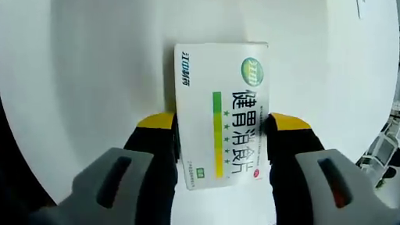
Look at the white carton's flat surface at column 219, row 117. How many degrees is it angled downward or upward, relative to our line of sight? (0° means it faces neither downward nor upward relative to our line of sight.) 15° down.
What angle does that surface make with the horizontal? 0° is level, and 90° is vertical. 14°.
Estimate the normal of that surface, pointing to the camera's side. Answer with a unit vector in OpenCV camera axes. x=0.05, y=0.23, z=-0.97
